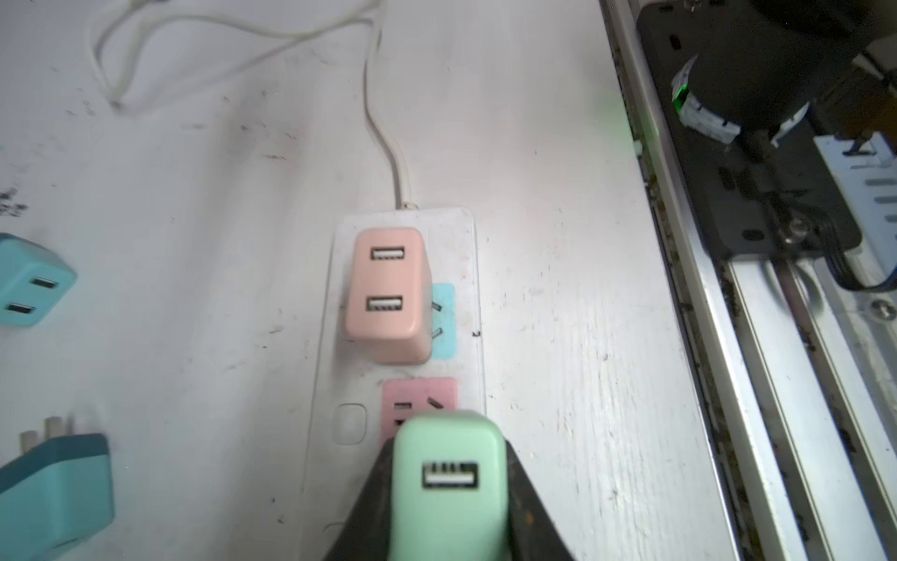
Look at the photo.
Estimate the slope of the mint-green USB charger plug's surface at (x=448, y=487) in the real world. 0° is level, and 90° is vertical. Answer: 6°
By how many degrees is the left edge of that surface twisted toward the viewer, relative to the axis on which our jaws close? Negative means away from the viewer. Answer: 0
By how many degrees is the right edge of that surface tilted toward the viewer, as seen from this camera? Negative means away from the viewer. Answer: 0
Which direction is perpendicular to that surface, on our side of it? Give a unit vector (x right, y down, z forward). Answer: x=0.01, y=-0.31, z=-0.95
